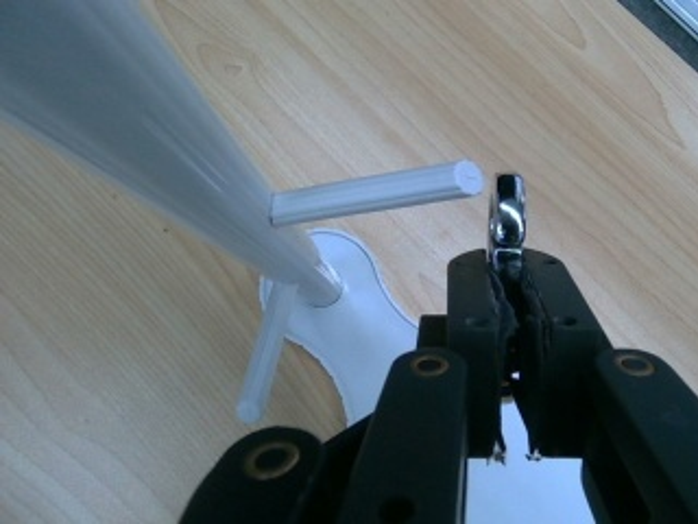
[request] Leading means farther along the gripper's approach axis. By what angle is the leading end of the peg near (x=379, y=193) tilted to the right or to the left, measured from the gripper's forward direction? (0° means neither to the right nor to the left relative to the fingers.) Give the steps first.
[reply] Ends: left (x=269, y=212); right (x=482, y=175)
Axis, right to left (right, down, forward): [-0.76, 0.07, 0.64]
Fingers: [0.22, -0.31, 0.93]
Result: 65 degrees to the left.
